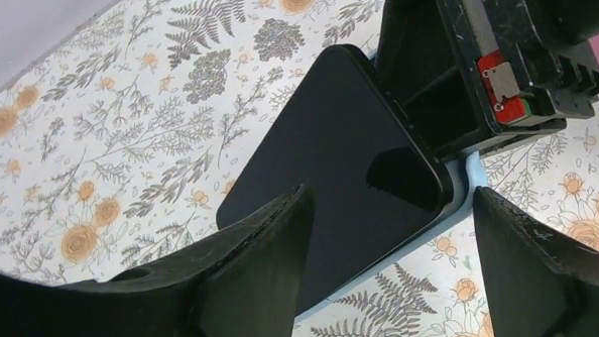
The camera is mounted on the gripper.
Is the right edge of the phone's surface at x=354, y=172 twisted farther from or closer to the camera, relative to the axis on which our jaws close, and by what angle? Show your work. Normal (right, down, forward): x=-0.73, y=0.20, z=-0.65
Line between the fingertips: x=0.98, y=0.01, z=-0.21
Result: 35° closer to the camera
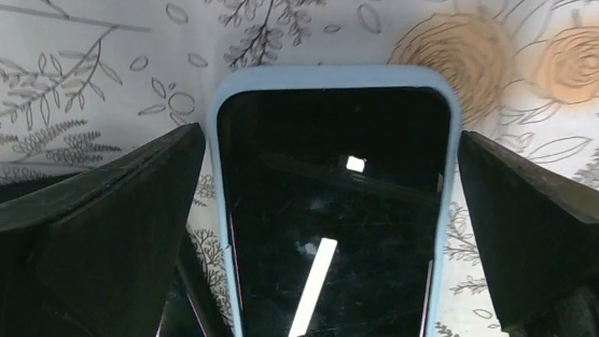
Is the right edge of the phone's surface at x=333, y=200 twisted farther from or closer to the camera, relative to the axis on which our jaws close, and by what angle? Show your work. Normal (right, down, forward): x=-0.06, y=0.54, z=-0.84
Line between the fingertips: x=1.00, y=0.01, z=-0.07
Result: 0°
